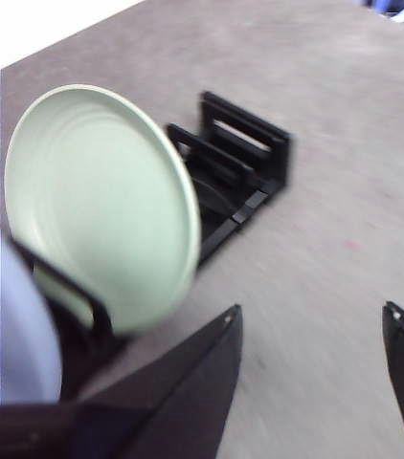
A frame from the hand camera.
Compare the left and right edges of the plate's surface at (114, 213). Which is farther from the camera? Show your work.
Normal (right, down, forward): (-0.55, 0.18, -0.82)
Result: left
